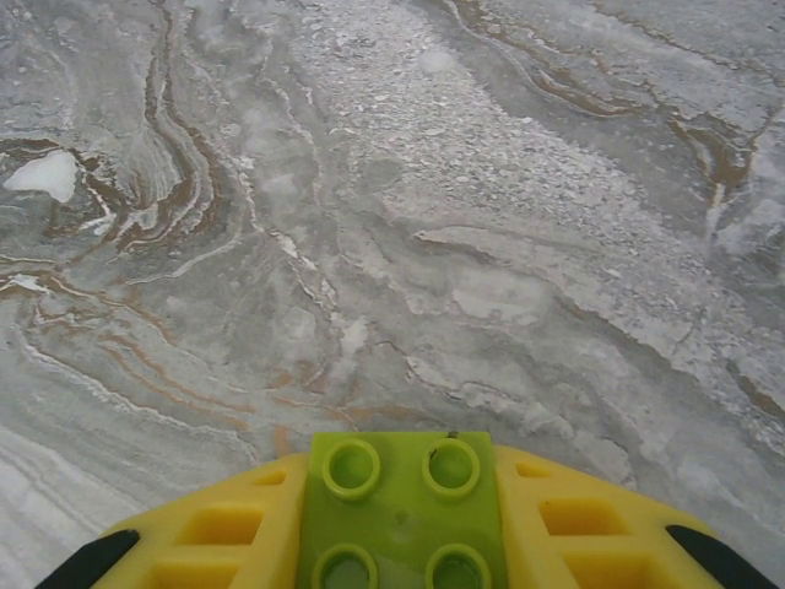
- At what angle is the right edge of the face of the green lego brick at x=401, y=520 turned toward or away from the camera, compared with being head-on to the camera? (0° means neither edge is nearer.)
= Toward by 1°.
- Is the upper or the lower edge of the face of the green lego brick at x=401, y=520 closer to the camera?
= Lower.
